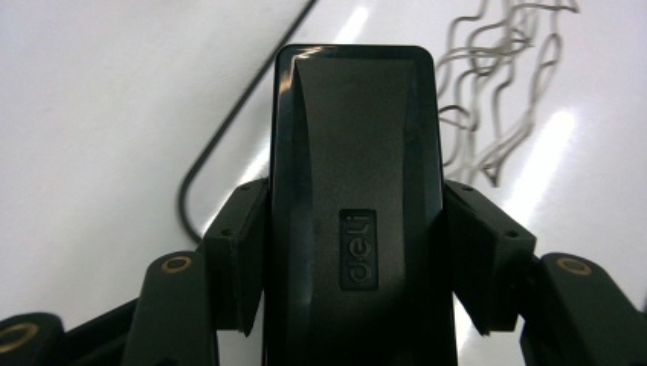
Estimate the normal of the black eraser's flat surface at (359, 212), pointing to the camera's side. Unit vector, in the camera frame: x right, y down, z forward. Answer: (0.04, -0.26, -0.96)
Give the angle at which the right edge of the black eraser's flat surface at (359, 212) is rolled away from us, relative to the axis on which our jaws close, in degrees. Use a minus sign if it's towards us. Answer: 2
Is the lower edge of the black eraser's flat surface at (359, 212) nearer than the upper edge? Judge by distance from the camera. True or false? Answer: true
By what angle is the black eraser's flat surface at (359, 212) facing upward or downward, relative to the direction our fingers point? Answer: up by 34°
